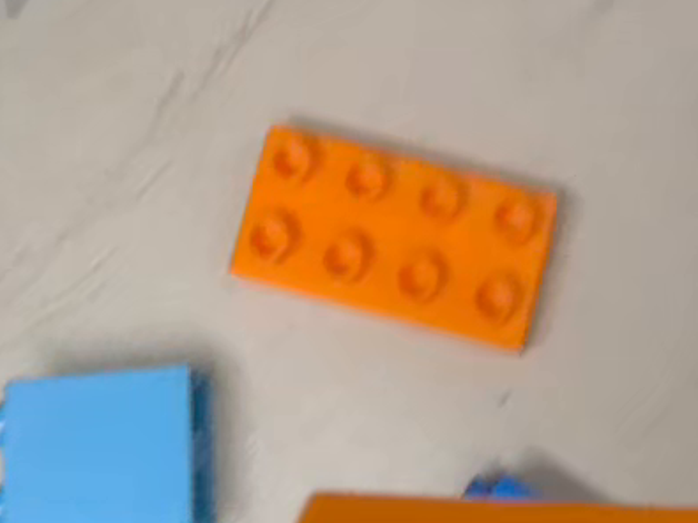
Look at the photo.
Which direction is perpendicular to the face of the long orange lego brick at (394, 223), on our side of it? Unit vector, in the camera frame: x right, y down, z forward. [-0.18, -0.19, -0.97]
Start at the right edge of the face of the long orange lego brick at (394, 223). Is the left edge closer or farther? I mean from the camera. farther
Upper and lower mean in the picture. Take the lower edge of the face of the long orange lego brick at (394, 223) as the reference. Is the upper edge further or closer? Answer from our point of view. further
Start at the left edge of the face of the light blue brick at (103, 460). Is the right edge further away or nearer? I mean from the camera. nearer
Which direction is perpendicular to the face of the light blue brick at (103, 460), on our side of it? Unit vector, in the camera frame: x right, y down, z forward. [-0.18, -0.21, -0.96]
